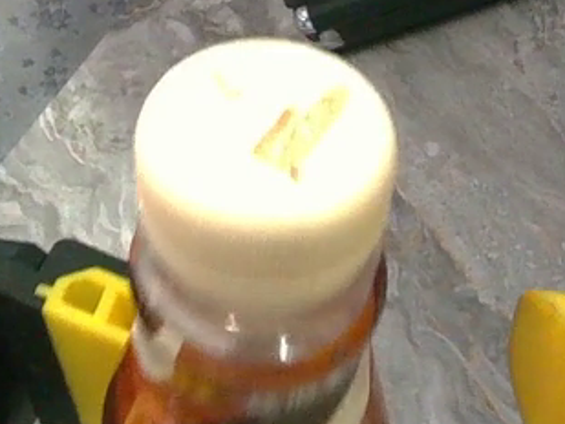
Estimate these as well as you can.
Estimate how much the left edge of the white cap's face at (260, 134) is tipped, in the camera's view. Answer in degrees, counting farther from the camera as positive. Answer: -3
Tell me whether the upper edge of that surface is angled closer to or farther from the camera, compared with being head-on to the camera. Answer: Farther.
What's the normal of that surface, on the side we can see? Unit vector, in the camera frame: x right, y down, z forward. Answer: [0.07, -0.55, -0.83]
